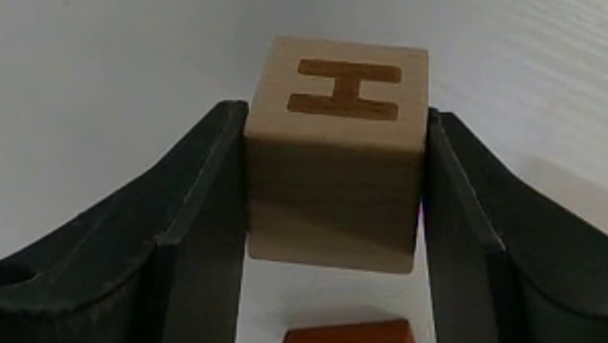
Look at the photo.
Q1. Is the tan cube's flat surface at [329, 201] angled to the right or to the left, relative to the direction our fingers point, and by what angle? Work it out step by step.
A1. Normal (right, down, forward): x=-0.15, y=0.64, z=-0.75
Fingers: x=0.02, y=-0.87, z=0.49
Result: Left by 7 deg.

